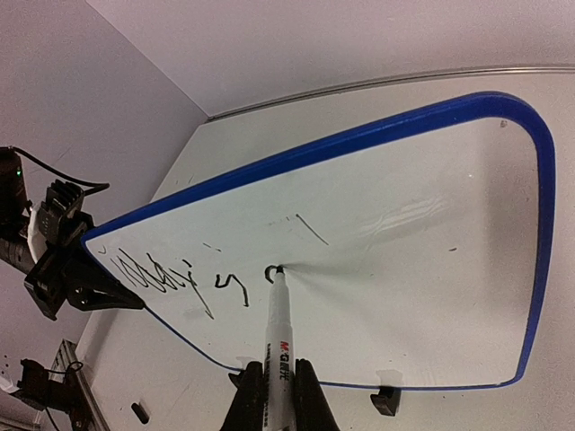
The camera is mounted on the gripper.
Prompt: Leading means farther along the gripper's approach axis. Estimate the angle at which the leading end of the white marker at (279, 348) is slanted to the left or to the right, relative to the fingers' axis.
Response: Right by 1°

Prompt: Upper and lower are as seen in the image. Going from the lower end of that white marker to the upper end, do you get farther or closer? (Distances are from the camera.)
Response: Farther

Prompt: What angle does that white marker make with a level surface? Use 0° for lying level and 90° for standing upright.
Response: 23°

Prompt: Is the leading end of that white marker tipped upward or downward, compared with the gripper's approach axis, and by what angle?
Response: Down by 3°

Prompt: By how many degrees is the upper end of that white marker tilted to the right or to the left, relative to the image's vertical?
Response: Right by 1°

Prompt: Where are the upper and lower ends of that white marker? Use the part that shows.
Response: (280, 267) and (278, 430)

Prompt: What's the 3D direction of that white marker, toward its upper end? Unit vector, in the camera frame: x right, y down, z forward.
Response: (-0.01, -0.39, 0.92)

